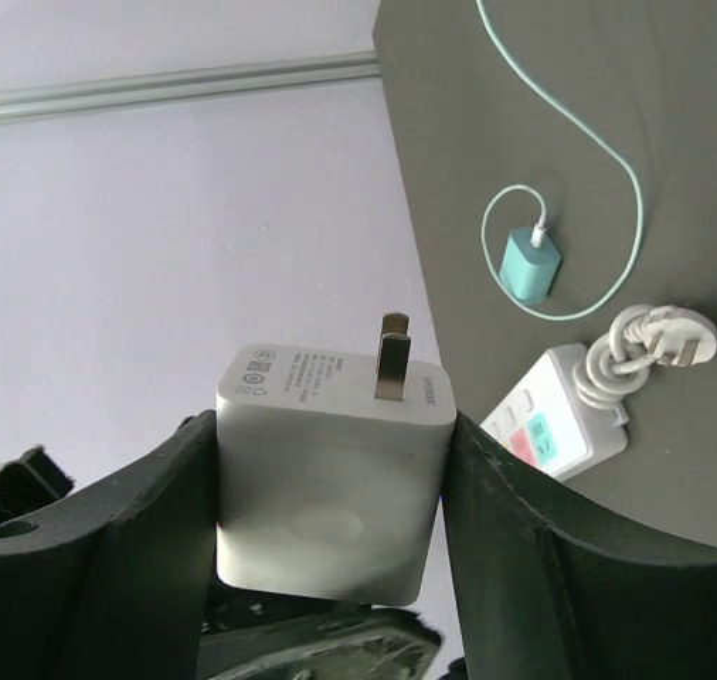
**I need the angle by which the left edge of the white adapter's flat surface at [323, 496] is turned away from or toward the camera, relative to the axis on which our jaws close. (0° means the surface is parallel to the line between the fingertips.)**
5 deg away

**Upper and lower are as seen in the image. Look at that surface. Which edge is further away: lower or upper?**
lower

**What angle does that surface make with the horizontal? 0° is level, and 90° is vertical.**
74 deg

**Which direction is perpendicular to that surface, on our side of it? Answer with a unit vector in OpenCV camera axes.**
x=-0.05, y=0.39, z=-0.92

